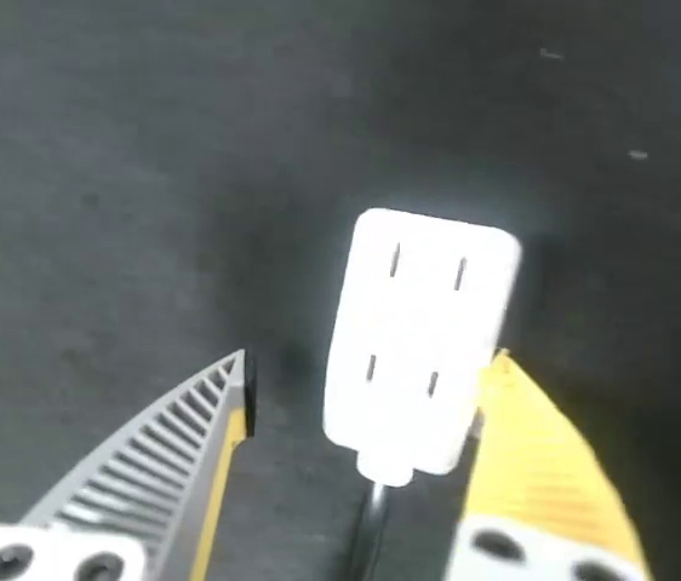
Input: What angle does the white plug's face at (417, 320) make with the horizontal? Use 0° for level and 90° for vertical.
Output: 6°
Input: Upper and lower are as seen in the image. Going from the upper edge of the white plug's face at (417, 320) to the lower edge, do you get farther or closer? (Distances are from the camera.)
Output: farther
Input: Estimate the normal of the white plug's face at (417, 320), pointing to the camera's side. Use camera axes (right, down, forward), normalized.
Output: [-0.15, 0.12, -0.98]
